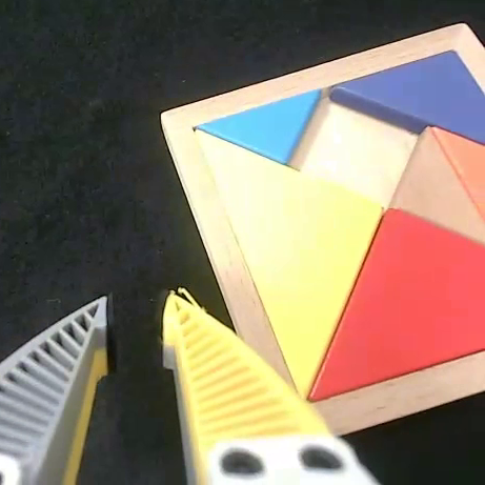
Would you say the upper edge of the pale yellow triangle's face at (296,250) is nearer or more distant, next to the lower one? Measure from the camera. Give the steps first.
Normal (right, down, forward): [0.11, -0.32, -0.94]
Result: more distant
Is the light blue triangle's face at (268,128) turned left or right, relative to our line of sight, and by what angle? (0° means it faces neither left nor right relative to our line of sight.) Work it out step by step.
Normal (right, down, forward): [0.14, -0.32, -0.94]
Result: 12° right
